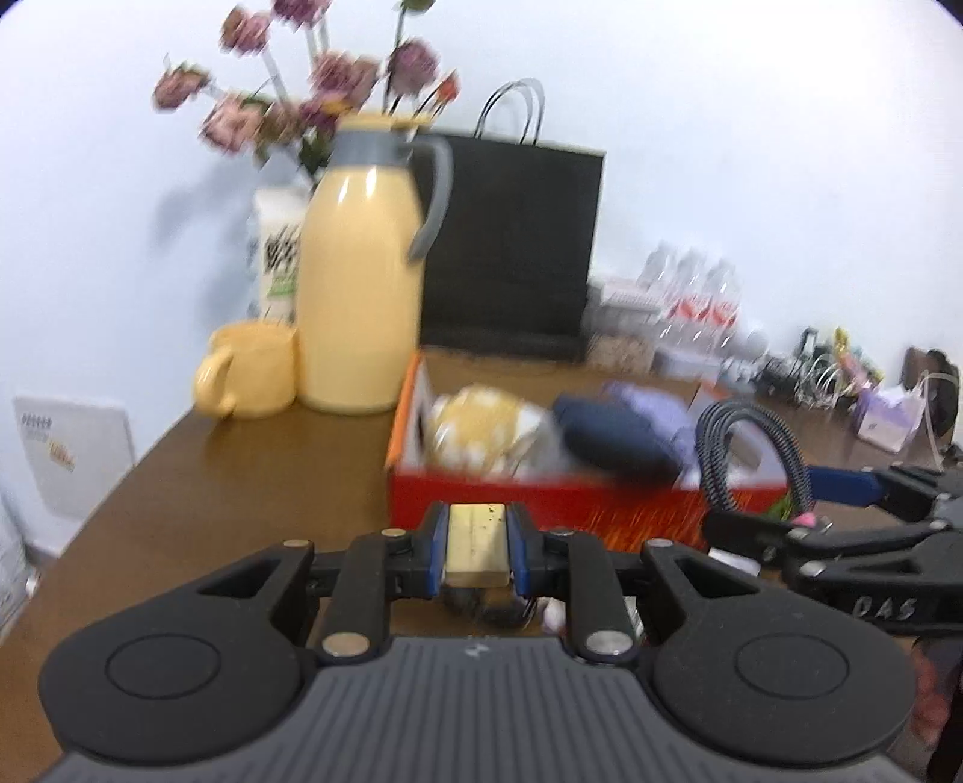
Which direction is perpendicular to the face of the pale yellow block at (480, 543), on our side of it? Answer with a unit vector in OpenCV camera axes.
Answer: x=-0.03, y=-0.71, z=-0.70
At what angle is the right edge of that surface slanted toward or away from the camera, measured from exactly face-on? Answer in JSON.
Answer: {"direction": "toward", "degrees": 2}
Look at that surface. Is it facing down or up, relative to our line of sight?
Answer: Up.
